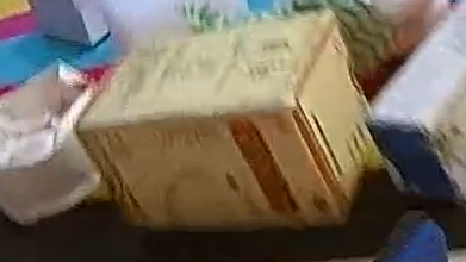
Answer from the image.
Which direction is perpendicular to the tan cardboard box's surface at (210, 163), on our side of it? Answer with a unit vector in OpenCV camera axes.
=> [-0.37, 0.61, -0.71]
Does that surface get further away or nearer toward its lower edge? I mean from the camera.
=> further away
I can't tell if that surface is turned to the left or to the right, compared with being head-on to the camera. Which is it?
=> to the left
